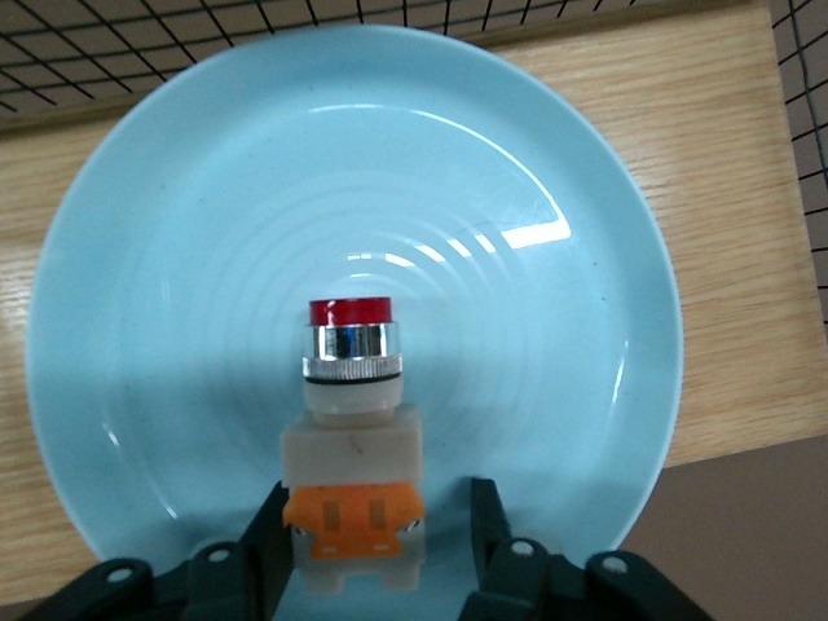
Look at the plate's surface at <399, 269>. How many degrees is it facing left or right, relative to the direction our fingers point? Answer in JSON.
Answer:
{"direction": "right", "degrees": 4}
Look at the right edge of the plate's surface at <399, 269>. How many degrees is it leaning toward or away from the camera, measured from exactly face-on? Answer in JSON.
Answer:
{"direction": "away", "degrees": 1}
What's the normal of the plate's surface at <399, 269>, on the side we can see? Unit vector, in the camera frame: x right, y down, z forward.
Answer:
[0.05, 0.01, -1.00]
